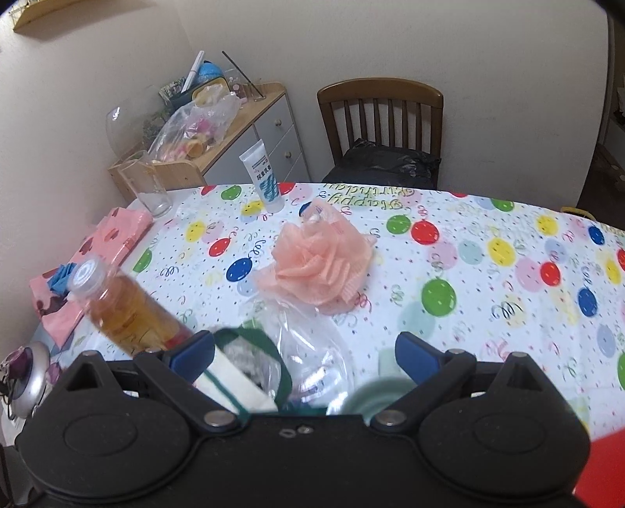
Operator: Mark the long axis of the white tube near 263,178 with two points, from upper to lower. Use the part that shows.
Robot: 249,144 and 277,211
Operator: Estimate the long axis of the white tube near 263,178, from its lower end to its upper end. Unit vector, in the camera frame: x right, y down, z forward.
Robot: (-0.27, -0.71, -0.65)
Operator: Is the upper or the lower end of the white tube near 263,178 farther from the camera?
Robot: lower
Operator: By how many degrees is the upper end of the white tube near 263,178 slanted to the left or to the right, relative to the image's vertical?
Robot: 23 degrees left
